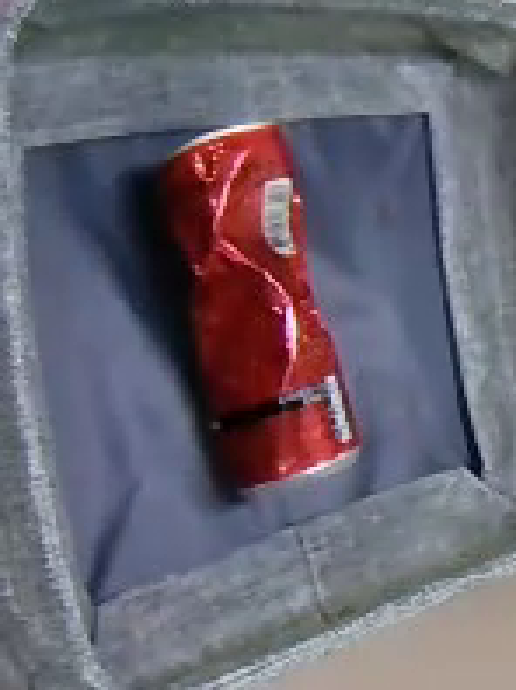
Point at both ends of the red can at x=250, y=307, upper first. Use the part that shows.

x=217, y=131 and x=294, y=481

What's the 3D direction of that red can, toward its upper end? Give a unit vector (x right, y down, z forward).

(-0.27, -0.96, -0.02)

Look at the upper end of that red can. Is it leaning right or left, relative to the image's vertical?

Left

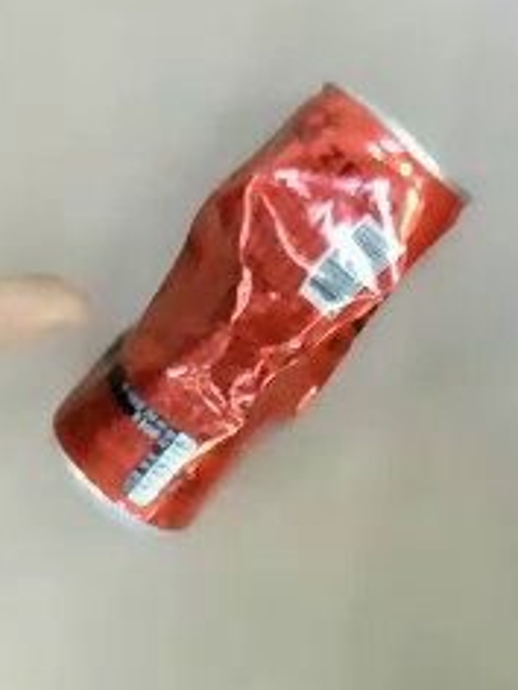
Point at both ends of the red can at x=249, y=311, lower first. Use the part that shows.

x=105, y=498 and x=398, y=128

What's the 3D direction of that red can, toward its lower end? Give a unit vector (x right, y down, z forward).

(-0.62, 0.78, 0.13)

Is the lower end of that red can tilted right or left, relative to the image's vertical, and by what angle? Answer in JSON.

{"direction": "left", "degrees": 38}

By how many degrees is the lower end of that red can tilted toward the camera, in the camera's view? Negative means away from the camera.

-7

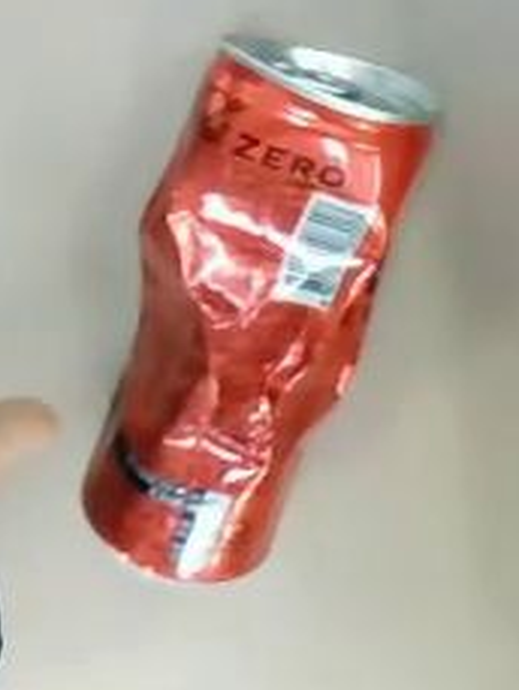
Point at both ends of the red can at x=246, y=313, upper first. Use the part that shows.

x=319, y=47 and x=173, y=578

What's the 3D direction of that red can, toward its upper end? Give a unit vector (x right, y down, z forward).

(0.25, -0.89, -0.39)

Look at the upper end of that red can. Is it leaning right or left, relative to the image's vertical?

Right

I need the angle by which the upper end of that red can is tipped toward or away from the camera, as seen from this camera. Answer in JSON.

{"direction": "toward", "degrees": 23}

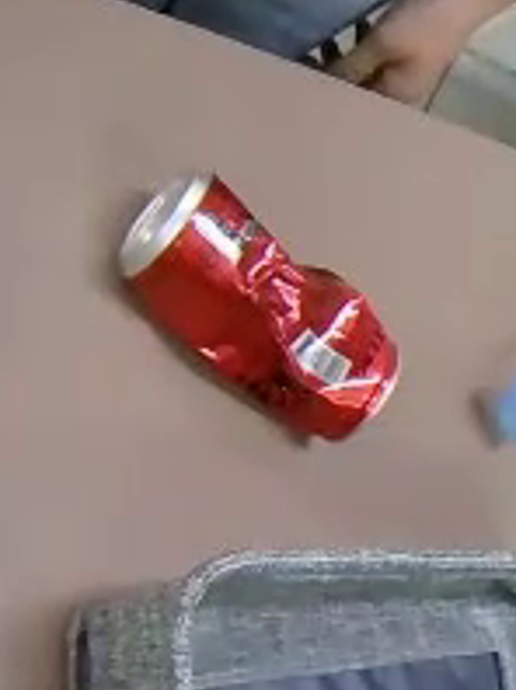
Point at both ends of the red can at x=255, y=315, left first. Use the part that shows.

x=135, y=219 and x=379, y=411

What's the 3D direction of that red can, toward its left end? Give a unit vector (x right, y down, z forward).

(-0.74, -0.54, -0.40)

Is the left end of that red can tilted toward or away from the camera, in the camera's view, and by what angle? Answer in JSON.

{"direction": "toward", "degrees": 23}

